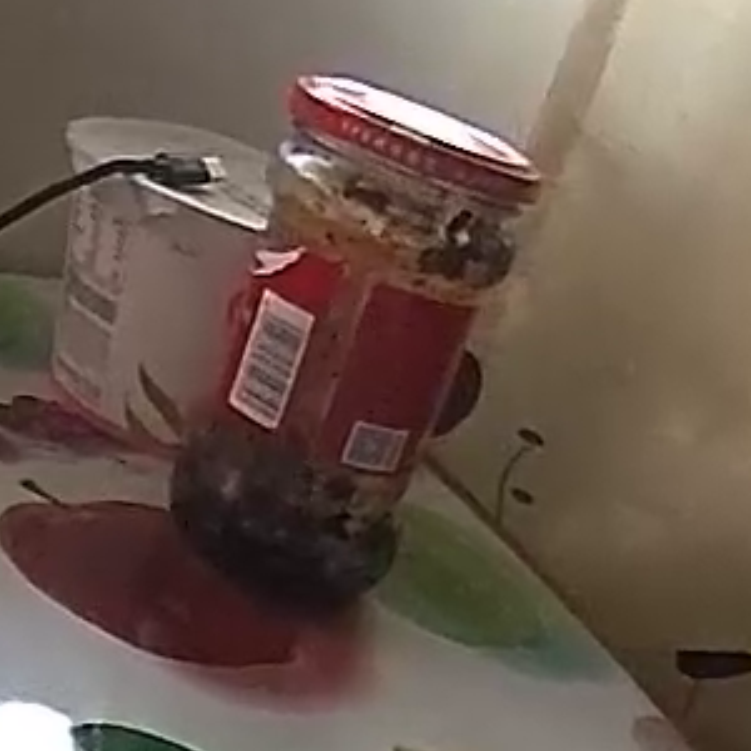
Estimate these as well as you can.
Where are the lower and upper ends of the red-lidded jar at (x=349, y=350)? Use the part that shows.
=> (x=258, y=591) and (x=433, y=109)
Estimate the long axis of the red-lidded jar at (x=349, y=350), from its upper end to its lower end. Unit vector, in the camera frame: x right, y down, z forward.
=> (-0.36, 0.89, 0.26)
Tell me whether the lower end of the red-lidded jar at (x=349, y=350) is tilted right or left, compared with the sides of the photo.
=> Left.
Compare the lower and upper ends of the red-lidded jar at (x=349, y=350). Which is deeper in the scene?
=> Lower.
